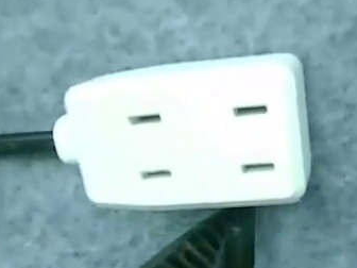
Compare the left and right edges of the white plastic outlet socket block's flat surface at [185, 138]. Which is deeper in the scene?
left
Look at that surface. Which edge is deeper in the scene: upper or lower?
lower
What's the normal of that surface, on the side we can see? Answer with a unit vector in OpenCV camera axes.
[-0.32, 0.26, -0.91]
